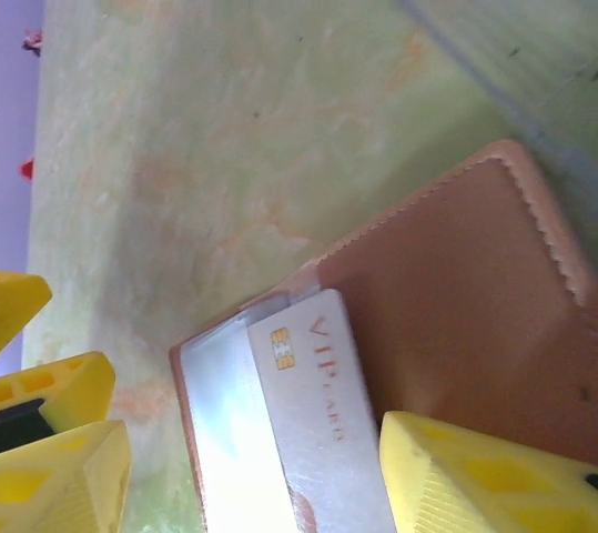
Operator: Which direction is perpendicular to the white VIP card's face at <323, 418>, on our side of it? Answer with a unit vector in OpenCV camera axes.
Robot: [-0.73, -0.02, -0.69]
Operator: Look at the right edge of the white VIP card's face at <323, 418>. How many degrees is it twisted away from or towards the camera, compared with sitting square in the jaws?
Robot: 53° towards
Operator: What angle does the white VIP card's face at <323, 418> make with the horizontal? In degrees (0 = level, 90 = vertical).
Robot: 1°
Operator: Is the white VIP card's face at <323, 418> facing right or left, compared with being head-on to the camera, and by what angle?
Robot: 45° left
